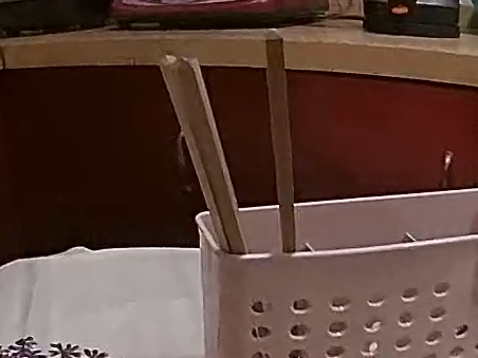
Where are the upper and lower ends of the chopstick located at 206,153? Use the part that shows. 176,52 and 235,256
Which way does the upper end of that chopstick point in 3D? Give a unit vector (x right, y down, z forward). [-0.18, -0.75, -0.64]
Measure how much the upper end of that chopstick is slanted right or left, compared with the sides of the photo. 16° left
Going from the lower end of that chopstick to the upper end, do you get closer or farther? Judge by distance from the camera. closer
